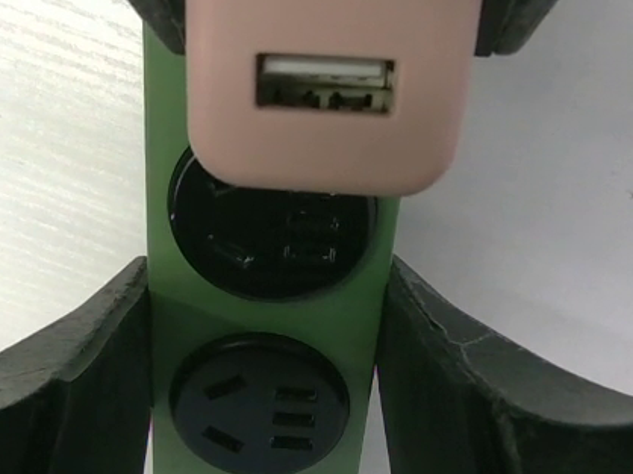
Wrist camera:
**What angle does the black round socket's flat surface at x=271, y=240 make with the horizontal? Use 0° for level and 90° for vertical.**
4 degrees

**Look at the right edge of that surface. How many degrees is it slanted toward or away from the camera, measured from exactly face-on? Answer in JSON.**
{"direction": "none", "degrees": 0}

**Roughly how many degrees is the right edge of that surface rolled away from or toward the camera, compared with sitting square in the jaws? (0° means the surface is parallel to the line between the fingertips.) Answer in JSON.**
{"direction": "none", "degrees": 0}

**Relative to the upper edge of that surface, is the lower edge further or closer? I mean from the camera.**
Further

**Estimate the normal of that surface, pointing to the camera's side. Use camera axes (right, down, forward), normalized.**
(0.07, 0.47, -0.88)

